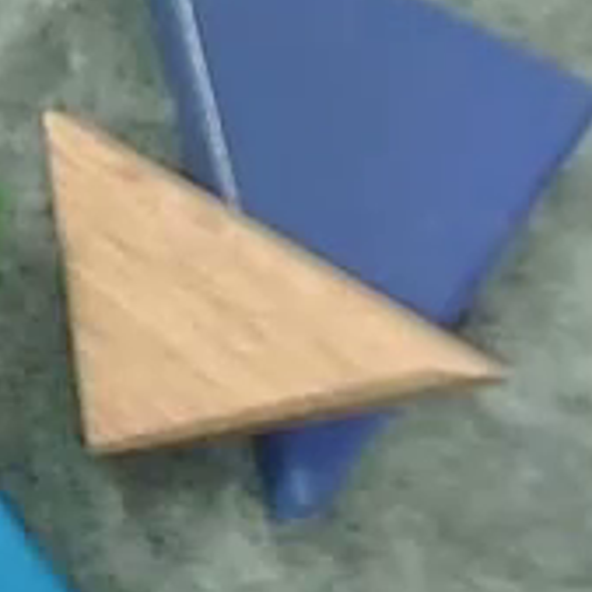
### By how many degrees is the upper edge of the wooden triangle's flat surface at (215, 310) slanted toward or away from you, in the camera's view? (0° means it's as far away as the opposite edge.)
away from me by 8 degrees

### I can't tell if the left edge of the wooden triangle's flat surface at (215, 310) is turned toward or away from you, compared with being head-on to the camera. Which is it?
away from me

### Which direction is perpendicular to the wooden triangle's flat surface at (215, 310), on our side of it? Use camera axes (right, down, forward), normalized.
(-0.35, -0.13, -0.93)

